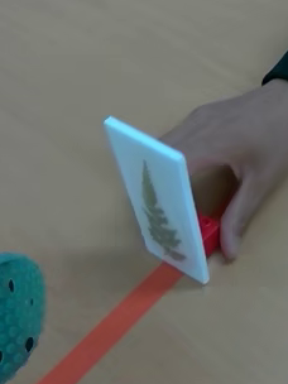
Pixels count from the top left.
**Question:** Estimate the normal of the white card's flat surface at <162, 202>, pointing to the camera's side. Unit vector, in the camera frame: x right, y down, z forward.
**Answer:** [-0.67, 0.60, -0.43]

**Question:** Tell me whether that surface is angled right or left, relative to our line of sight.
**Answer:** left

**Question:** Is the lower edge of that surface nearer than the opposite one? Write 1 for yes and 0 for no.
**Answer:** 0

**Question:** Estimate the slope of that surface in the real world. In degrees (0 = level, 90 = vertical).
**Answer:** 84°

